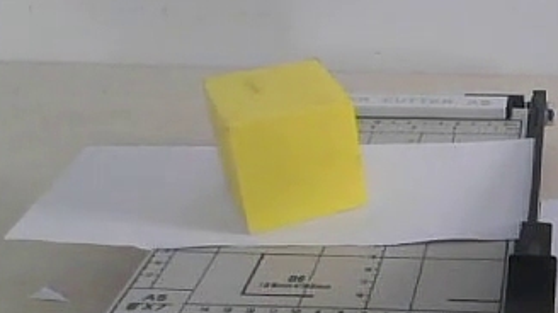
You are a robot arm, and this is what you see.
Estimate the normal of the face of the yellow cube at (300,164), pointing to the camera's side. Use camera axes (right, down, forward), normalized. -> [0.23, 0.41, -0.88]
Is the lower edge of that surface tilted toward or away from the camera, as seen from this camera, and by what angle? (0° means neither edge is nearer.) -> 26 degrees away
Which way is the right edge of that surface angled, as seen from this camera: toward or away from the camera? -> Away
